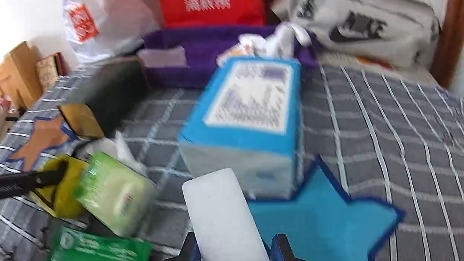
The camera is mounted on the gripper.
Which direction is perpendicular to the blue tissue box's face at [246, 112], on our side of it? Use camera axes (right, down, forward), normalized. [-0.09, -0.73, -0.68]
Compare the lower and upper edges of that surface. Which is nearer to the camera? The lower edge
